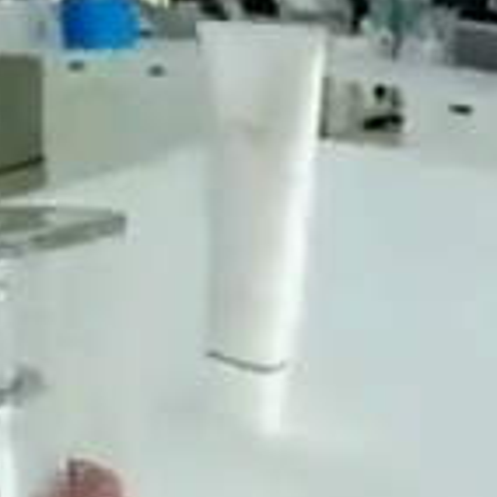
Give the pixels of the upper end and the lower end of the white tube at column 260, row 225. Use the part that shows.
column 263, row 24 and column 243, row 426

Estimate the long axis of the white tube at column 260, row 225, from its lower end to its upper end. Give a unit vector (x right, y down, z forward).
(0.06, -0.96, -0.27)

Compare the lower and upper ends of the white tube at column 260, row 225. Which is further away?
the lower end

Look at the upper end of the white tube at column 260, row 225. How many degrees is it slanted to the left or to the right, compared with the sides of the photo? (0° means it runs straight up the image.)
to the right by 3°

